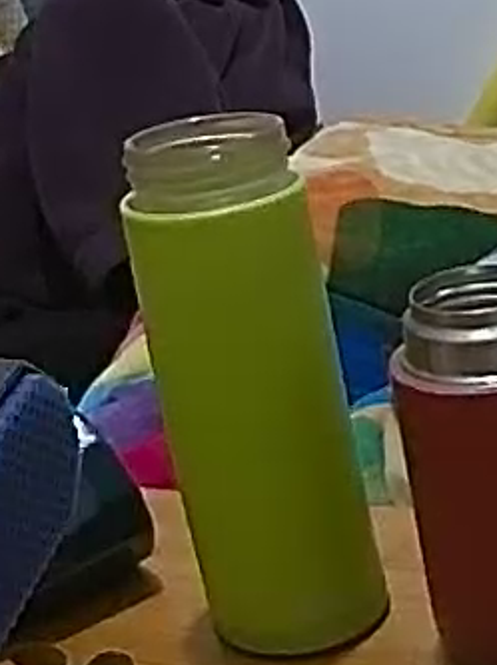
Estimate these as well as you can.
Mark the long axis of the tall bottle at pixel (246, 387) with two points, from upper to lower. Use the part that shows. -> (192, 117) and (313, 652)
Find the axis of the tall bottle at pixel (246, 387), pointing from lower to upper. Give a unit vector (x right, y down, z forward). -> x=-0.19, y=-0.93, z=-0.32
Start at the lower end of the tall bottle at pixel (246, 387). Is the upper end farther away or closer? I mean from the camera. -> closer
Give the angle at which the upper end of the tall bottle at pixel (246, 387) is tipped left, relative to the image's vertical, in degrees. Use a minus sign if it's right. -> 13
